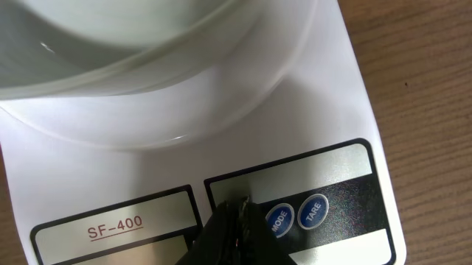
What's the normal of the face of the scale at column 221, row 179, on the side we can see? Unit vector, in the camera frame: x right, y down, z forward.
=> [0.00, 0.01, -1.00]
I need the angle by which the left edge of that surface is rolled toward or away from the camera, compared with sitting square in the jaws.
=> 0°.
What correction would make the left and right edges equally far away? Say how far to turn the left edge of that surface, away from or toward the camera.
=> Turn it 4° toward the camera.
